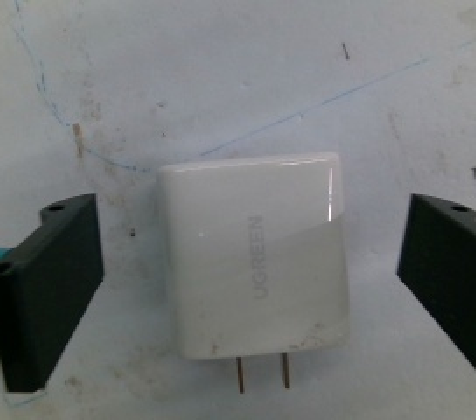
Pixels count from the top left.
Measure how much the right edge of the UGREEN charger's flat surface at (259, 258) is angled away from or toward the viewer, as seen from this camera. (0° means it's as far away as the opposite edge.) 7° away.
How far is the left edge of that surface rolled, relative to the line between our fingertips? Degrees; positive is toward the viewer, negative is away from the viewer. 0
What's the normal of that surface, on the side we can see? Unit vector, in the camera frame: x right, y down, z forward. x=0.06, y=0.05, z=-1.00
